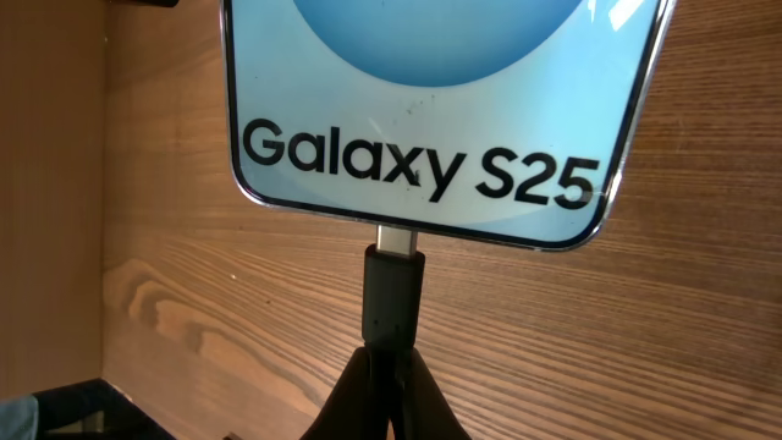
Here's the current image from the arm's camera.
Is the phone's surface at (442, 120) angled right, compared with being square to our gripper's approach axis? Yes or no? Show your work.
Normal (right, down, forward): [-0.21, 0.29, -0.93]
Fingers: [0.00, -0.42, 0.91]
Result: no
